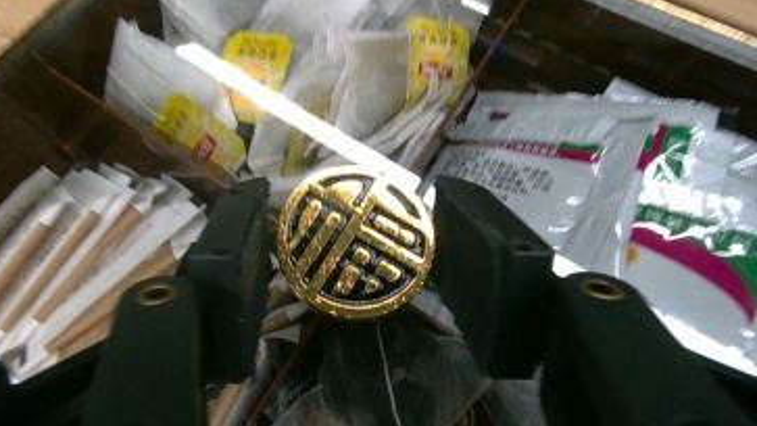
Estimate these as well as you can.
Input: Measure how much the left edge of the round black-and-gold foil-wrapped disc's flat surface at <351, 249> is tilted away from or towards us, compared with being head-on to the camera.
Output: towards by 2 degrees
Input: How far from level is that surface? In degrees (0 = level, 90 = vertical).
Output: 3 degrees
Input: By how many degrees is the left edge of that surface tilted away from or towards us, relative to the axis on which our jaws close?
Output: away by 3 degrees
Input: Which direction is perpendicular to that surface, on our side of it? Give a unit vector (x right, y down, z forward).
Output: x=0.10, y=-0.22, z=-0.97
